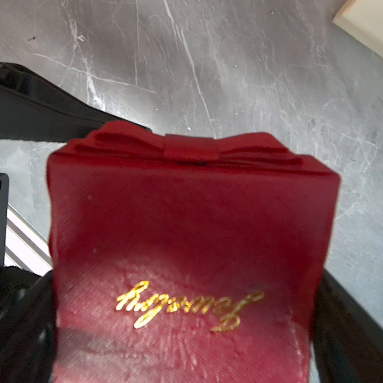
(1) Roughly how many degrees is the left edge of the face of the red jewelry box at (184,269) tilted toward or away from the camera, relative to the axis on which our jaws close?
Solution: toward the camera by 1 degree
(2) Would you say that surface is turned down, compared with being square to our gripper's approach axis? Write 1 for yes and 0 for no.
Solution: 0
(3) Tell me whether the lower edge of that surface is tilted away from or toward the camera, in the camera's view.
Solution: away from the camera
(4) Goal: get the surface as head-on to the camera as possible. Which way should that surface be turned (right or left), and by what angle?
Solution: 0 degrees
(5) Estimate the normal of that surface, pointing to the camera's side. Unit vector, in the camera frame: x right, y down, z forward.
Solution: x=0.03, y=0.35, z=-0.94
